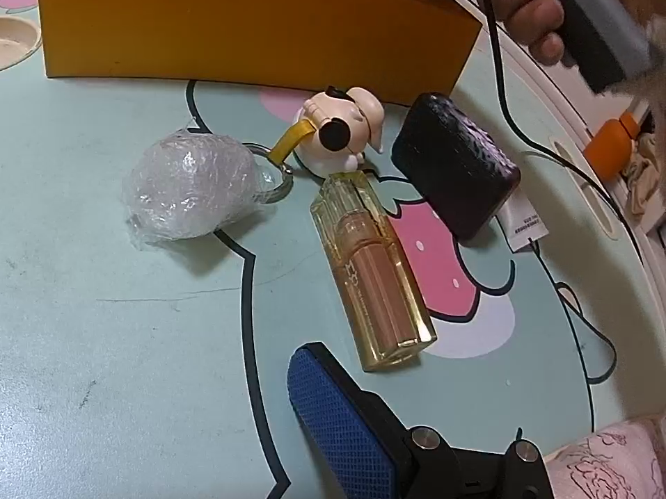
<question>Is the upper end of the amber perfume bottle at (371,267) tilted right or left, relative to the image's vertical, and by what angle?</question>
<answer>Left by 21°</answer>
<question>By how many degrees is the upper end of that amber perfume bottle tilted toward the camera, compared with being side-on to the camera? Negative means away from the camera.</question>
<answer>-24</answer>
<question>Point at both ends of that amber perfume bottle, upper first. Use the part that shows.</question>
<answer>(331,175) and (402,362)</answer>
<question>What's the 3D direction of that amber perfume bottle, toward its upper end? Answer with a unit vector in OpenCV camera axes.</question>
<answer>[-0.33, -0.83, 0.45]</answer>
